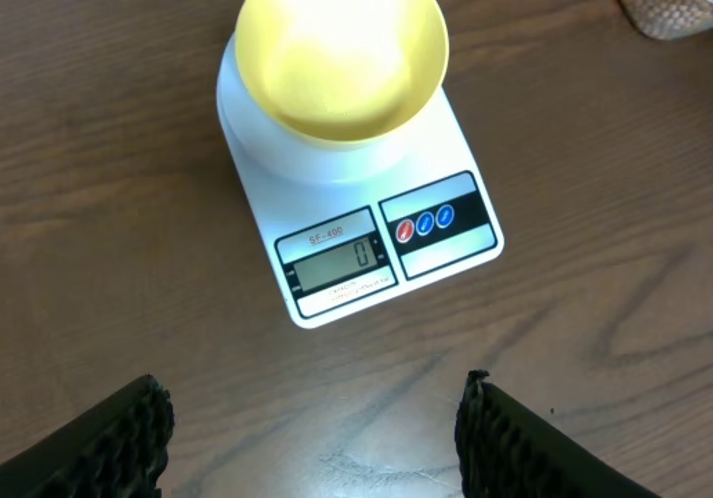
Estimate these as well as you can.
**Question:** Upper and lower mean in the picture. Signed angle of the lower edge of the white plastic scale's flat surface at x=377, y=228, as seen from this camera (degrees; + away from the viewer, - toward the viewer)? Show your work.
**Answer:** Normal (right, down, forward): x=0.14, y=-0.07, z=-0.99
Result: -7

